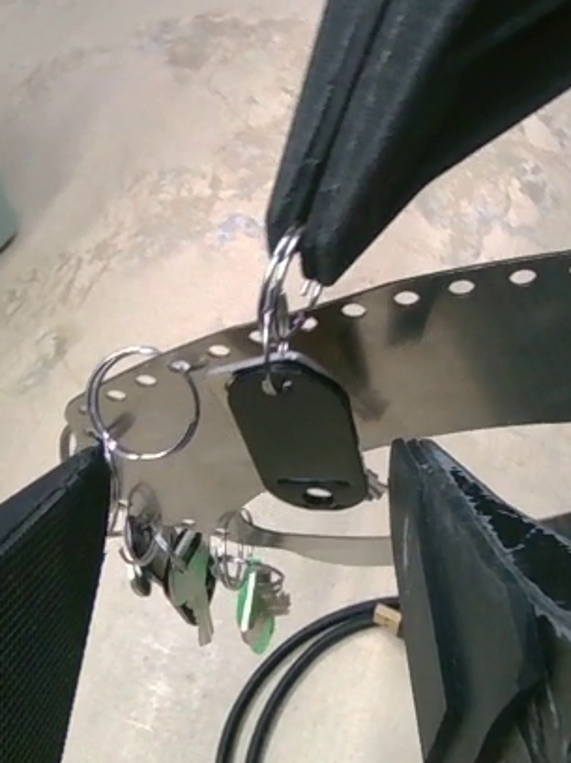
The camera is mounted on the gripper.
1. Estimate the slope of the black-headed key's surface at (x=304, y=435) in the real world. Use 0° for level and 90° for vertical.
71 degrees
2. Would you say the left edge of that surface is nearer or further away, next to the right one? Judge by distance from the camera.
further away
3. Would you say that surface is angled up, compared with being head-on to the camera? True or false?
false
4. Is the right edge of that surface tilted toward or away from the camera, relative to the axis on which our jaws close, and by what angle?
10 degrees toward the camera
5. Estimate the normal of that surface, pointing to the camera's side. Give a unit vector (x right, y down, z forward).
(-0.19, 0.62, -0.76)
